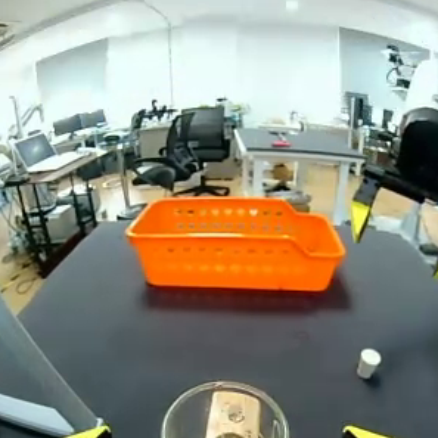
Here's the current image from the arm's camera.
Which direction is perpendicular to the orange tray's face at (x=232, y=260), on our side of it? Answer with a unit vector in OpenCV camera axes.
(-0.11, 0.51, -0.85)

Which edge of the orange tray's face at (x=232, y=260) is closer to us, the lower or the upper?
upper

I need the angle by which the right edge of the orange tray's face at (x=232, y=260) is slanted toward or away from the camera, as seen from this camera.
5 degrees toward

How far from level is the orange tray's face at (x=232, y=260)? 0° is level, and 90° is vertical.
81 degrees

